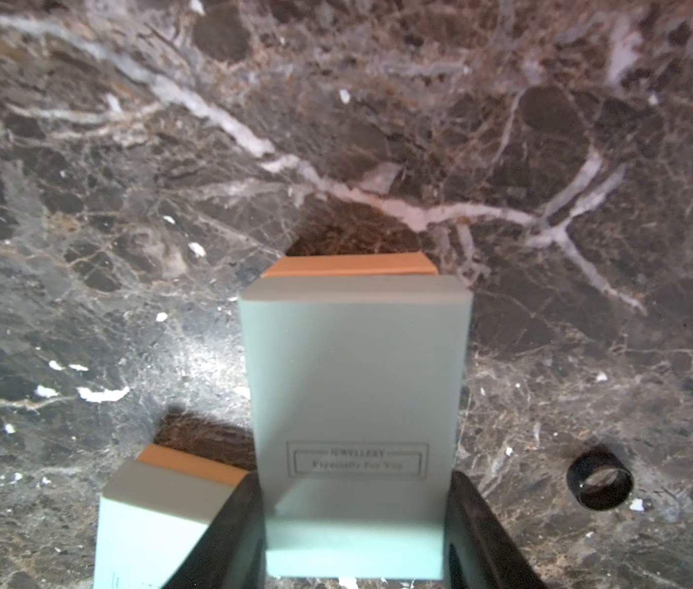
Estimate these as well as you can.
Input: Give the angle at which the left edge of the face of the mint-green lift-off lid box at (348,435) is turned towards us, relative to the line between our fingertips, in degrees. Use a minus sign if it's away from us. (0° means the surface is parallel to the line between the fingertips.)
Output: 0
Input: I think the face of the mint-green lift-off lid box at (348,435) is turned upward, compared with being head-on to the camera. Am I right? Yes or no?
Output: no
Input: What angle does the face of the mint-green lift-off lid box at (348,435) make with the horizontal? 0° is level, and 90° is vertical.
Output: 3°
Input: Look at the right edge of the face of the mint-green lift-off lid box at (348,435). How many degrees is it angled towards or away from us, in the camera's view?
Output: 1° towards
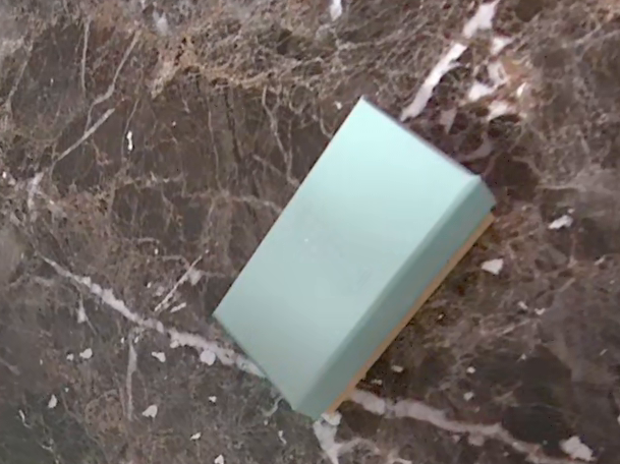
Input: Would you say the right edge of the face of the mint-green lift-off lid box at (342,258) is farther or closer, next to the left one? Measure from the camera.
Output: closer
